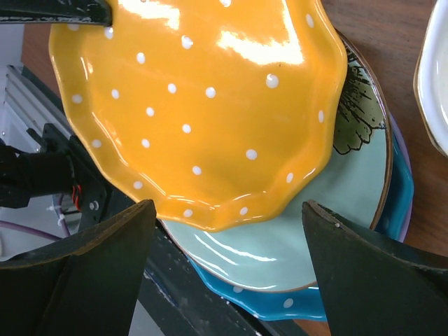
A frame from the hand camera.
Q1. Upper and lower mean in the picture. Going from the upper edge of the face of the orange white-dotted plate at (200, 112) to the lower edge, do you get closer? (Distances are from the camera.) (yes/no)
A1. No.

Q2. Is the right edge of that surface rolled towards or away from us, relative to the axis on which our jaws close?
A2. Towards us.

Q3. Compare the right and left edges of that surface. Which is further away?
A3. The left edge.

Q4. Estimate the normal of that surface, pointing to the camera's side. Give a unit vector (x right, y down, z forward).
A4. [-0.41, 0.36, -0.84]

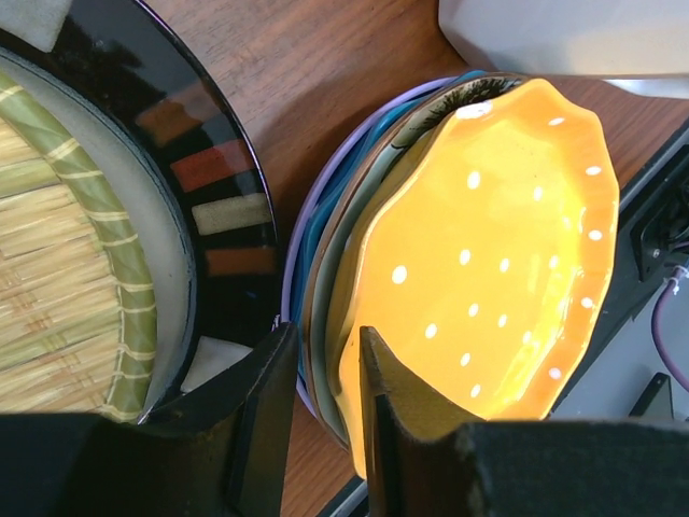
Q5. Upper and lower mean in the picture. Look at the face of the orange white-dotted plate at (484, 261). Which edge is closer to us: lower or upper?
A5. The upper edge.

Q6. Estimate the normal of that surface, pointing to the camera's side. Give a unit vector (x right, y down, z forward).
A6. [0.54, 0.27, -0.80]

